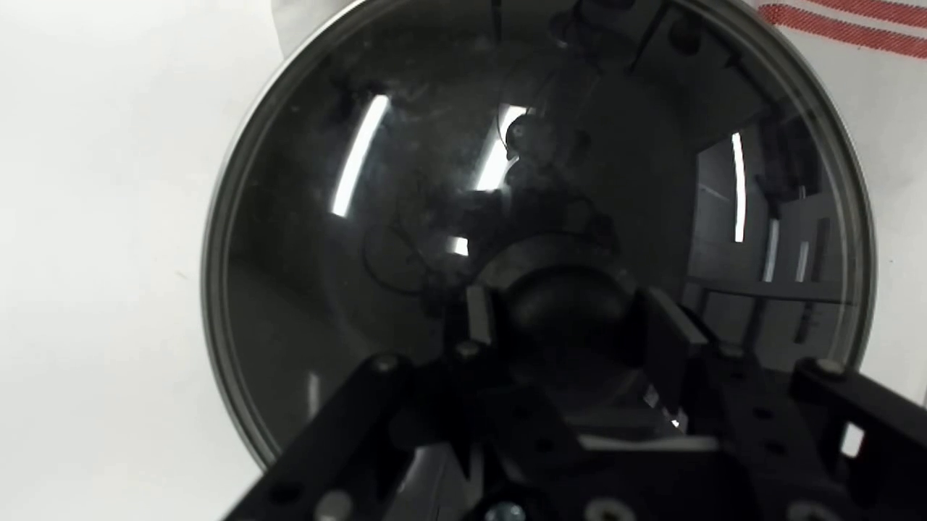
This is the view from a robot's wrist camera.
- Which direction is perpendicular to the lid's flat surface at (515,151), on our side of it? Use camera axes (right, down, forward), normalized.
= (0.04, 0.15, -0.99)
